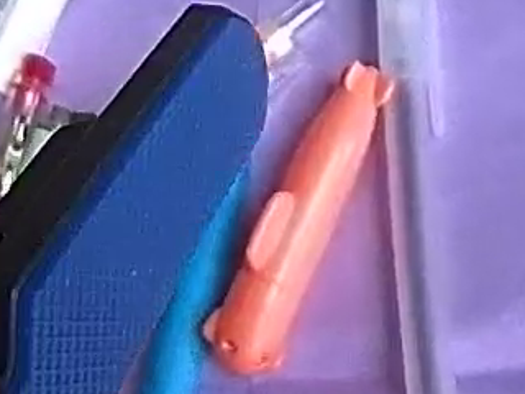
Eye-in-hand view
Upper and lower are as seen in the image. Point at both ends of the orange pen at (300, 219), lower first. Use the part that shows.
(232, 373) and (371, 63)
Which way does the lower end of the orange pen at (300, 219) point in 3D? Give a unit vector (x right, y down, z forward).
x=-0.44, y=0.89, z=-0.12
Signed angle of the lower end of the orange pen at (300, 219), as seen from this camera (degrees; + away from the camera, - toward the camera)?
-7
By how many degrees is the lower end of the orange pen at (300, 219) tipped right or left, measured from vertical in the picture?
Left by 24°.
